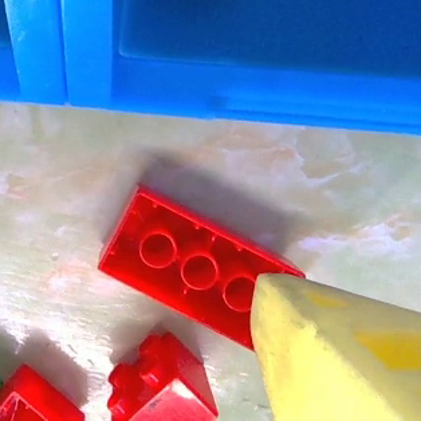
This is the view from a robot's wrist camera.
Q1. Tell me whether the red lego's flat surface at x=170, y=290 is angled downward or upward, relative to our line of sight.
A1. down

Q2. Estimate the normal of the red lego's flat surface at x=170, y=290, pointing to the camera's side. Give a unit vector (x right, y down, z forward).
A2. (0.18, 0.18, -0.97)

